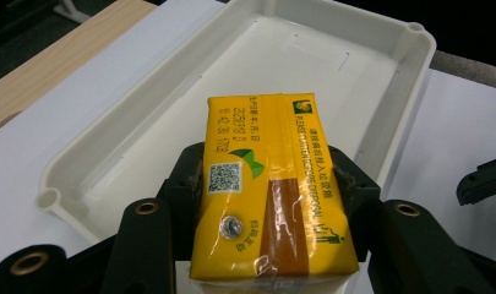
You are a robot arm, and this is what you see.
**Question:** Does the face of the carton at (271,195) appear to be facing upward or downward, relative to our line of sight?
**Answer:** Up.

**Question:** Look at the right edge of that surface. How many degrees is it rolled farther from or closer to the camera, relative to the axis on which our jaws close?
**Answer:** 1° farther.

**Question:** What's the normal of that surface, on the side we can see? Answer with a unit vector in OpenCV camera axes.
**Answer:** x=0.06, y=-0.57, z=-0.82

